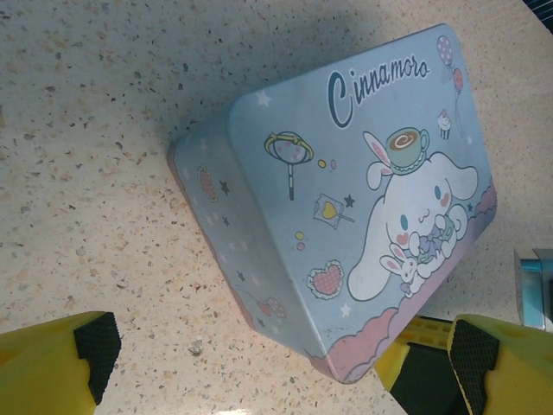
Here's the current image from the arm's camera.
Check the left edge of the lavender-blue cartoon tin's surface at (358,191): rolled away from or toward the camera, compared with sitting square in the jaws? Toward
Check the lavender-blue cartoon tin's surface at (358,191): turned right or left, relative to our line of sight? Right
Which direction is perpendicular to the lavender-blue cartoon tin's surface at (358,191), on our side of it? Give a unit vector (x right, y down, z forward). x=0.56, y=-0.02, z=-0.83
